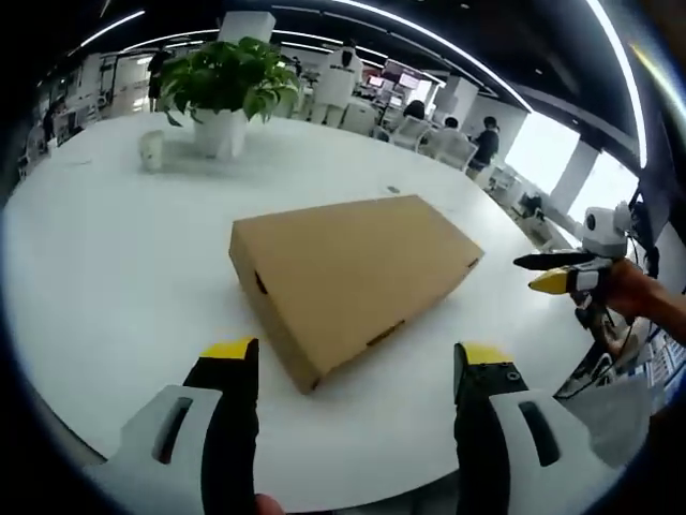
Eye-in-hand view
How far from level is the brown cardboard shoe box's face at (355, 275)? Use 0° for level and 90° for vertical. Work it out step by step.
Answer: Normal (right, down, forward): x=0.26, y=-0.69, z=-0.67
Up: x=0.27, y=-0.70, z=-0.67
Result: 1 degree.
